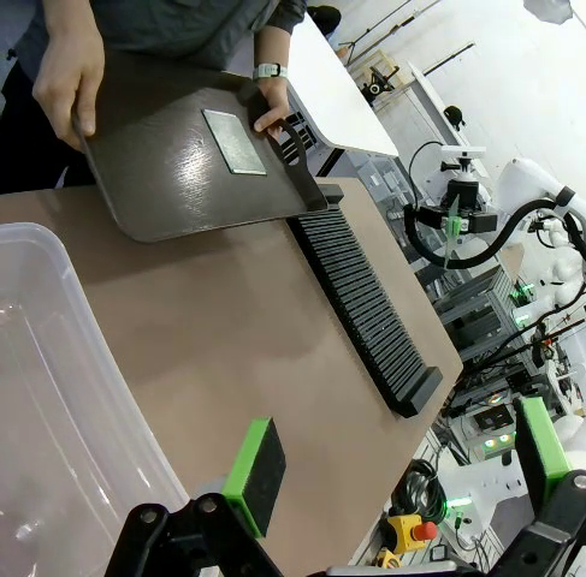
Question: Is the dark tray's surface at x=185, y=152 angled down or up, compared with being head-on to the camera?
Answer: up

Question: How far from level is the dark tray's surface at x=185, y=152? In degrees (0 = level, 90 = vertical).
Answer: 2 degrees

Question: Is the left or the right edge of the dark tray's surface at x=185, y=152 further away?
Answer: the right edge

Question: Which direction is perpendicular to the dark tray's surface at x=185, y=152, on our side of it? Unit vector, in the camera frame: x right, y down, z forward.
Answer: x=0.71, y=-0.42, z=-0.57

